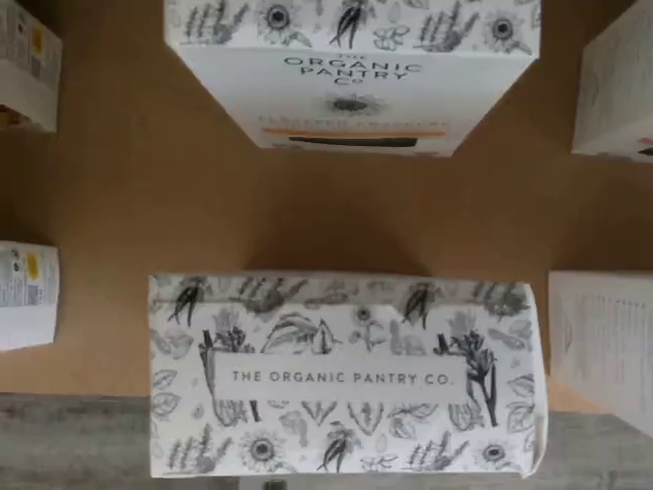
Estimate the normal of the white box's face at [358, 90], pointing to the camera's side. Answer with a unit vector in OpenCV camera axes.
x=-0.03, y=1.00, z=-0.04
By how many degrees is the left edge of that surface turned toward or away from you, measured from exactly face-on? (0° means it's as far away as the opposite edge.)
away from me by 5°
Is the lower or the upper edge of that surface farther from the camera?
the lower edge
